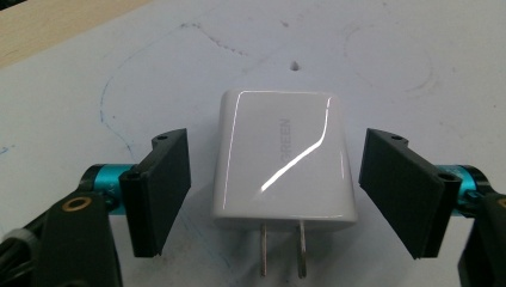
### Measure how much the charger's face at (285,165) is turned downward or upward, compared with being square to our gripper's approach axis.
43° up

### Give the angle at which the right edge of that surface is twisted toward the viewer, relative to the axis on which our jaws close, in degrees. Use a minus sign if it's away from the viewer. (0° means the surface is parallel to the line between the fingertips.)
-2

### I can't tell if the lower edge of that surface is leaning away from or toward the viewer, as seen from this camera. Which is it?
toward

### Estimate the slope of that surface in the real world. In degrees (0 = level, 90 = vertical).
1°

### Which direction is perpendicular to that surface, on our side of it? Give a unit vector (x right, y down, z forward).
(0.03, -0.43, -0.90)

